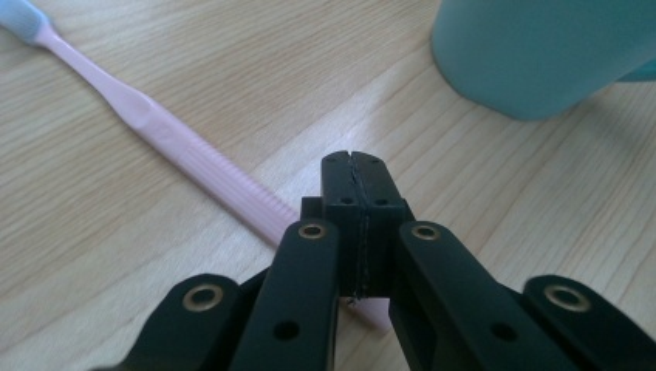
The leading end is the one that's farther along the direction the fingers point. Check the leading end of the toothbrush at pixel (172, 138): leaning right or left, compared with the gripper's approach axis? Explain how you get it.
Ends: left (1, 0); right (287, 232)
Axis, right to left (right, down, forward): x=-0.79, y=-0.60, z=0.14
Fingers: x=0.00, y=-0.32, z=0.95
Result: left

